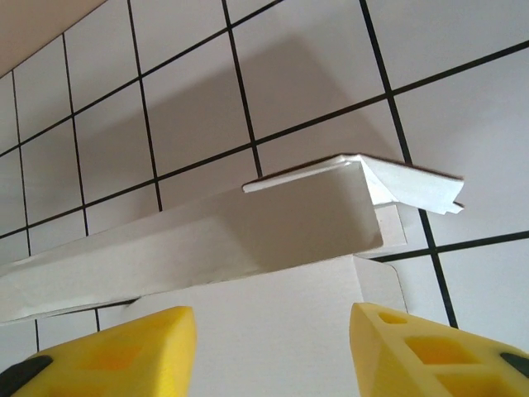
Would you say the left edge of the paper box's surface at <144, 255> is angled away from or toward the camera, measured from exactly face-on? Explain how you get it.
Normal (right, down, forward): [-0.45, -0.06, -0.89]
Result: Away
